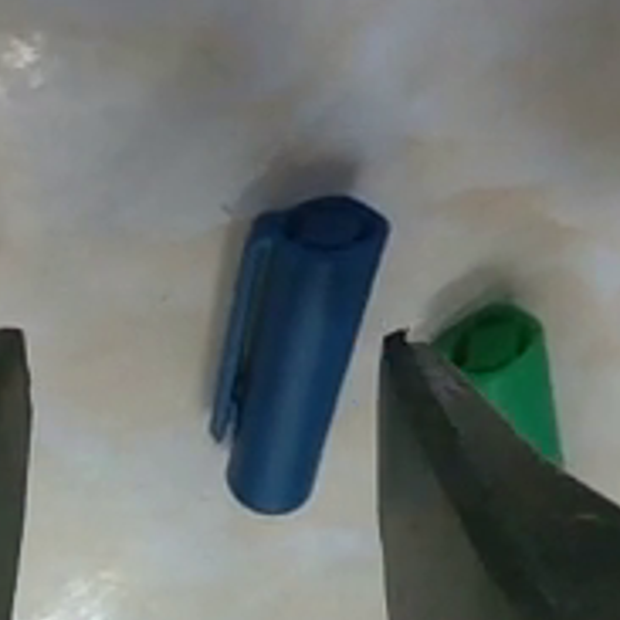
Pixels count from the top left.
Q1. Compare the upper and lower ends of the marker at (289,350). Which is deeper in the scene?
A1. the lower end

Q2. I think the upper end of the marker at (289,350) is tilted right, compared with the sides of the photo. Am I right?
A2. yes

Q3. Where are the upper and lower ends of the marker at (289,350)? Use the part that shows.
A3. (325,192) and (253,510)

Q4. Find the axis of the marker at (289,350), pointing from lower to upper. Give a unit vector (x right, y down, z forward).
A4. x=0.18, y=-0.77, z=-0.61

